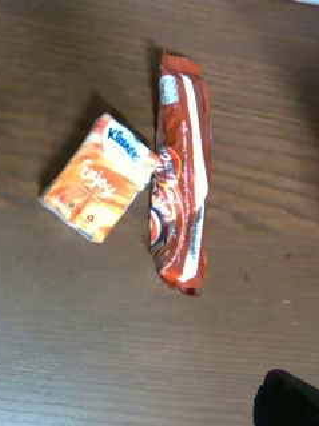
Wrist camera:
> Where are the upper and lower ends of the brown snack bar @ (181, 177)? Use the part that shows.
(187, 51) and (175, 293)
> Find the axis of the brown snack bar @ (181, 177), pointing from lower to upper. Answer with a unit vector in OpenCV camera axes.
[0.04, -1.00, 0.03]
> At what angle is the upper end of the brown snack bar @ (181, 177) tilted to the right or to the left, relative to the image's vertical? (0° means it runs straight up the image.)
3 degrees to the right
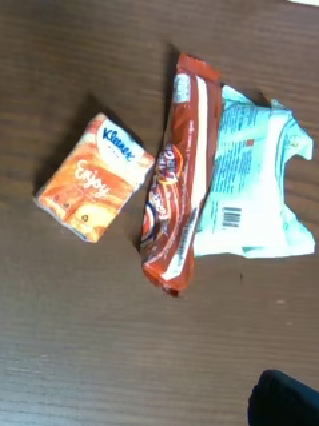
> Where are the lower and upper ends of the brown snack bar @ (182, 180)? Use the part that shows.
(159, 292) and (206, 56)
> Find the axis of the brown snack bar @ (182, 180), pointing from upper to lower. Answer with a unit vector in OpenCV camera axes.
[-0.18, 0.98, -0.06]
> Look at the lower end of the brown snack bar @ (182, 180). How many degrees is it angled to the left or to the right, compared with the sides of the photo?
11 degrees to the left
